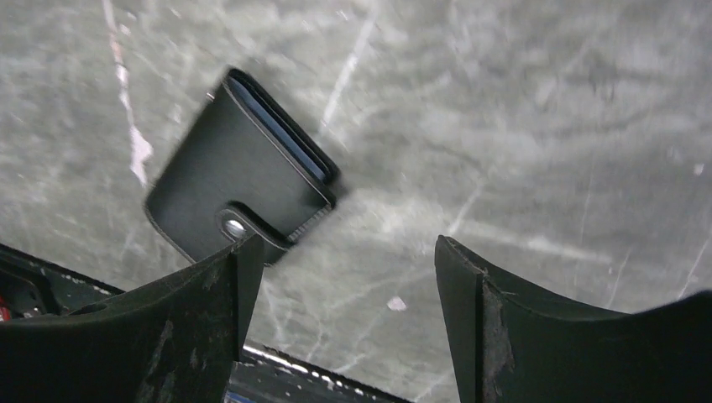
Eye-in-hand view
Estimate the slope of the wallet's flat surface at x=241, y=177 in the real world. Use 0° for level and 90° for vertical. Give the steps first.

Normal (right, down, forward): [-0.33, 0.39, -0.86]
Up: [-0.35, 0.40, -0.85]
Result: 1°

